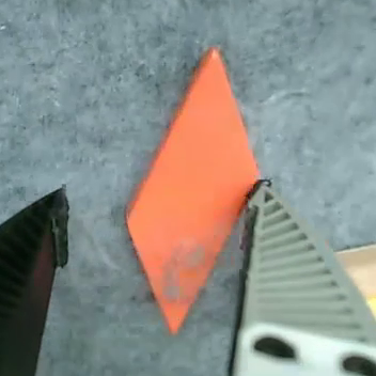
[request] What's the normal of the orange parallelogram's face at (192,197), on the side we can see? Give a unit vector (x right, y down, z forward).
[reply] [0.13, 0.31, -0.94]
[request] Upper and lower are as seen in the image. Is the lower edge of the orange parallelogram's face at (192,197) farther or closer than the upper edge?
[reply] Farther
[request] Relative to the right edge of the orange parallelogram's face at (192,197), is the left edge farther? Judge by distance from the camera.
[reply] No
